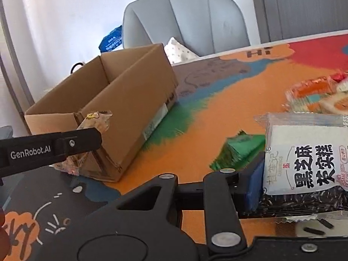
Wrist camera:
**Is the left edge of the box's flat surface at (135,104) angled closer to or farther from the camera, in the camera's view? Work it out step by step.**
Normal (right, down, forward): x=0.79, y=-0.12, z=-0.60
Result: Closer to the camera

